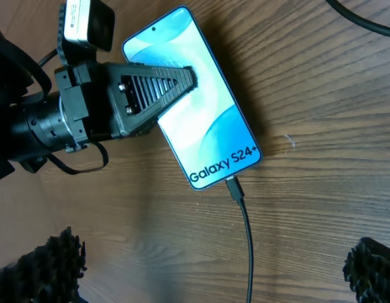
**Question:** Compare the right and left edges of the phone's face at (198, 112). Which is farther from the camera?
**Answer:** the left edge

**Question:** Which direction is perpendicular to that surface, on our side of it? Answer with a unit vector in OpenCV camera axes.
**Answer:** (-0.26, 0.13, -0.96)

